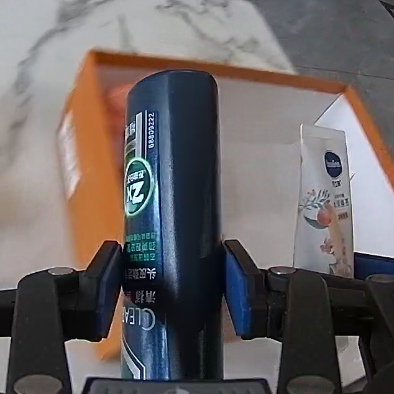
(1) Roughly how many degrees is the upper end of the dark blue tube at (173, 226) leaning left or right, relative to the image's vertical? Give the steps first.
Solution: Ends: upper (175, 70); lower (172, 380)
Result: right by 1 deg
